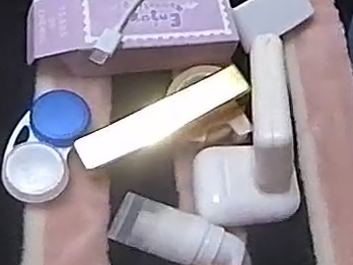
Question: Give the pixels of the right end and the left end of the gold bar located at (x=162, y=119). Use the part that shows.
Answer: (x=244, y=76) and (x=78, y=157)

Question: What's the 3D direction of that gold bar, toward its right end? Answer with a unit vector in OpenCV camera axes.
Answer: (0.87, -0.45, 0.20)

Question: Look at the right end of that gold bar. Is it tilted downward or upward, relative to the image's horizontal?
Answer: Up

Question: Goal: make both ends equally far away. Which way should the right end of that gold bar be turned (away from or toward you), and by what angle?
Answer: Turn it toward me by 11 degrees

